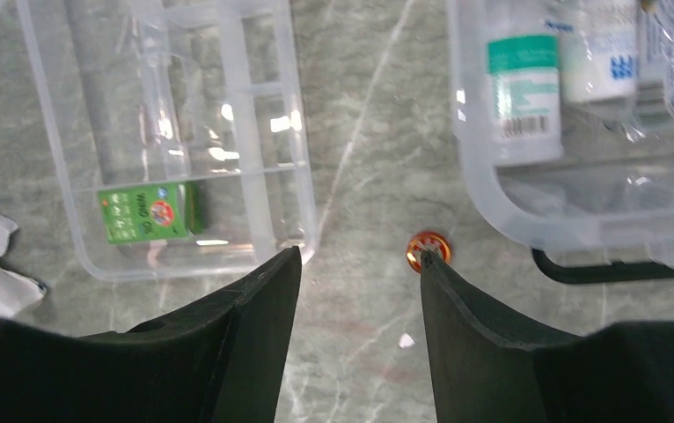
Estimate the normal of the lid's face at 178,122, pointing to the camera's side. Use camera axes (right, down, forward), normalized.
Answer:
(-0.22, 0.17, -0.96)
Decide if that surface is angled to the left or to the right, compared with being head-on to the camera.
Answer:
left
